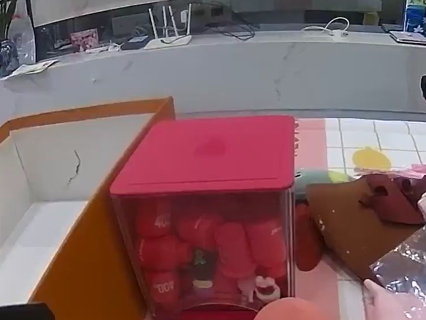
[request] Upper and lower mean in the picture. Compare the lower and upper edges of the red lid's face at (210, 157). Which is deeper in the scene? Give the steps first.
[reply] Normal (right, down, forward): (-0.12, -0.89, -0.45)
Result: The upper edge.
